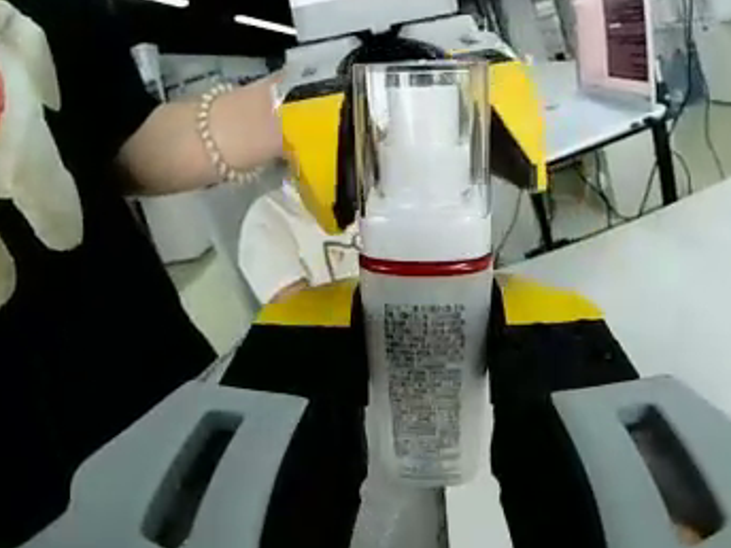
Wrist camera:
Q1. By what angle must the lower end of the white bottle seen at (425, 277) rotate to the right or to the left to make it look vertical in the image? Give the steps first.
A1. Ends: lower (433, 485); upper (417, 62)
Result: turn it 2 degrees left

